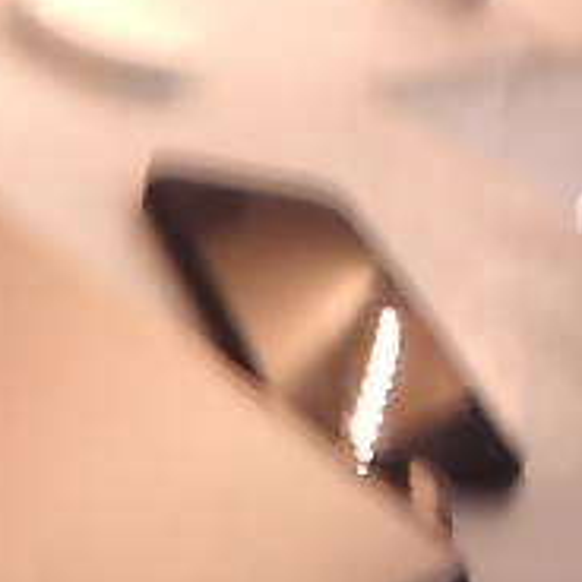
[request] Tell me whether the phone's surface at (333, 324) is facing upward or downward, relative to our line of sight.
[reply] up
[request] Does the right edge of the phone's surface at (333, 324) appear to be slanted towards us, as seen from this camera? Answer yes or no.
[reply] no
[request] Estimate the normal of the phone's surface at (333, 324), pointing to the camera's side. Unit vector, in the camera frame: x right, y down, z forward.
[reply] [0.41, -0.81, -0.42]
